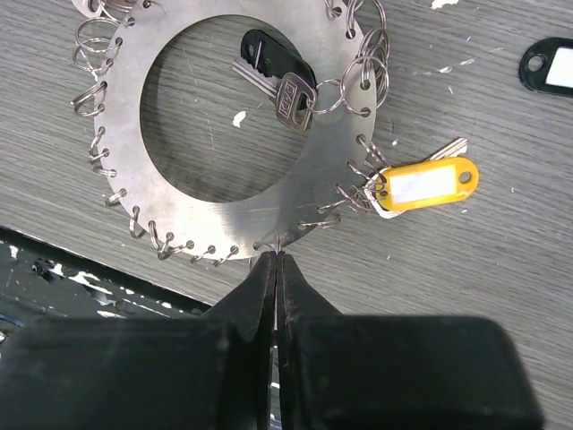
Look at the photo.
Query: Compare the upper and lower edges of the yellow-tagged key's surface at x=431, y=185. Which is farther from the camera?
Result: the lower edge
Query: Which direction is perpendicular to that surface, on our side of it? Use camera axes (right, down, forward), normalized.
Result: x=-0.10, y=0.21, z=-0.97
